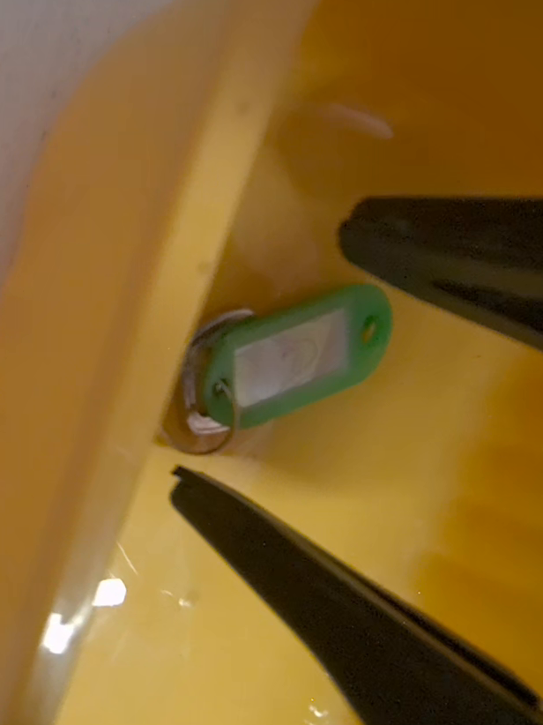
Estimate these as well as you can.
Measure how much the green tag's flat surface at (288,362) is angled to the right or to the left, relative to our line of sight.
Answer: 40 degrees right.
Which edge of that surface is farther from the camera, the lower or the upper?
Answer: Lower.
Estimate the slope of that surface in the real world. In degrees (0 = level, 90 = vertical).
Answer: 6 degrees.
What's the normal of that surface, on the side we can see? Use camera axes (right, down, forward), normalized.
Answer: x=0.60, y=0.28, z=-0.75
